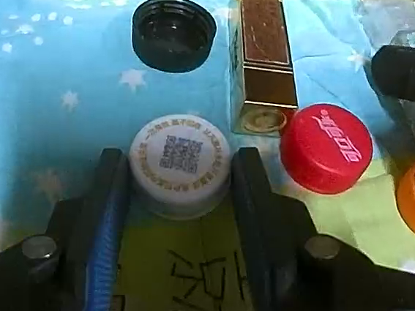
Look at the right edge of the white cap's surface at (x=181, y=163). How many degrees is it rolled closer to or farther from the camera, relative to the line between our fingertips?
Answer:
Farther from the camera by 7 deg
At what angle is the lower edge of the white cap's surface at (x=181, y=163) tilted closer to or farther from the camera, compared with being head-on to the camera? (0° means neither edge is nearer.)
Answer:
Closer to the camera by 22 deg
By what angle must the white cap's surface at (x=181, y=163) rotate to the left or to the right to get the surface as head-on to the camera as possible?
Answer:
Turn it to the left by 8 deg
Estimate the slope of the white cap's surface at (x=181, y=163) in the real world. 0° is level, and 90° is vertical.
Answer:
7 deg
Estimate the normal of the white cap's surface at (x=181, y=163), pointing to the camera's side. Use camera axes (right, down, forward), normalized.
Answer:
[0.19, -0.39, -0.90]
